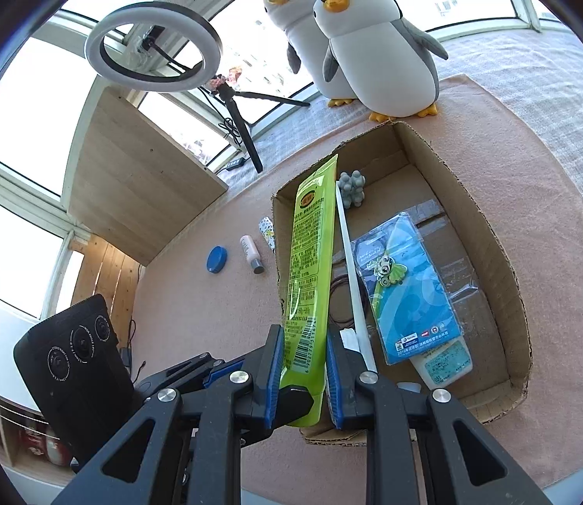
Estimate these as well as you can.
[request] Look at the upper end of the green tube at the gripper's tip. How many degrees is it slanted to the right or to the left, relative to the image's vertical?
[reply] to the right by 4 degrees
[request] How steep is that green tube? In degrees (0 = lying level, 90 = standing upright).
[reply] 1 degree
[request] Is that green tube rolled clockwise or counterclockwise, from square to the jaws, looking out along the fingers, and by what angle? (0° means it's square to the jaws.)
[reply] clockwise by 5 degrees
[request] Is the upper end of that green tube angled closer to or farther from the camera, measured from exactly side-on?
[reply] farther from the camera
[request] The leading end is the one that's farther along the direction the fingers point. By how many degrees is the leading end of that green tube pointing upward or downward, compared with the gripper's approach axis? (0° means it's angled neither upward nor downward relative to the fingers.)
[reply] upward by 56 degrees
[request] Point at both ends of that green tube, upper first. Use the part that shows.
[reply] (317, 154) and (299, 426)
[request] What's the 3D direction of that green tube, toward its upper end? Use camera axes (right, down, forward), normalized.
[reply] x=0.09, y=-0.92, z=0.39
